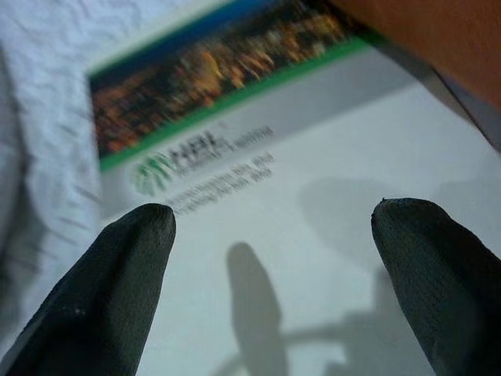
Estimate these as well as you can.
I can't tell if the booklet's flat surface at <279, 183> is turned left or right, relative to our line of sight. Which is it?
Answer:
left
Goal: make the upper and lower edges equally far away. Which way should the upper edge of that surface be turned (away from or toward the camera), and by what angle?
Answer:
turn it 18 deg toward the camera
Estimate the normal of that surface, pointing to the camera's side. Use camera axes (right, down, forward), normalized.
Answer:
[-0.32, -0.29, -0.90]
